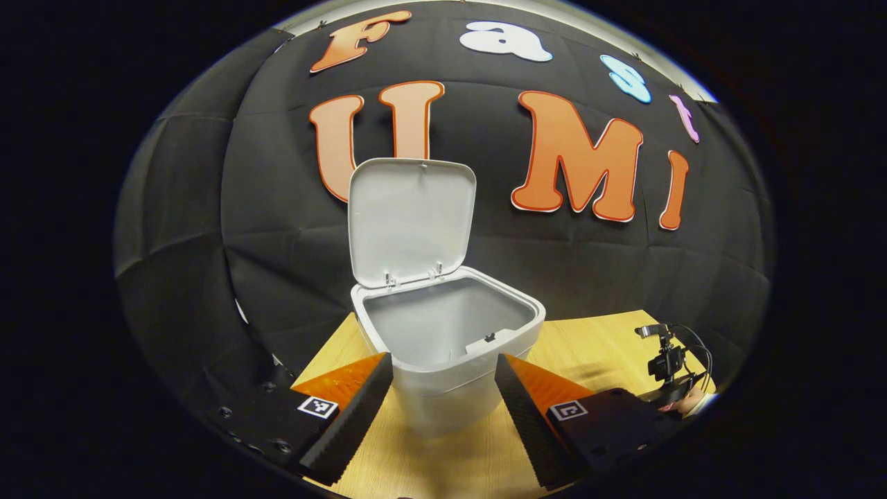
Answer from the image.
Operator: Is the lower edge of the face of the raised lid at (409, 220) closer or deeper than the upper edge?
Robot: deeper
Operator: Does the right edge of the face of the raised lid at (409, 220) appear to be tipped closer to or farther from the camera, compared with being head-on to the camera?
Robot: farther
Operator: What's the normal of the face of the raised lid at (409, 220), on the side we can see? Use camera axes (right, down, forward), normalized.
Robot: [0.57, 0.34, -0.75]
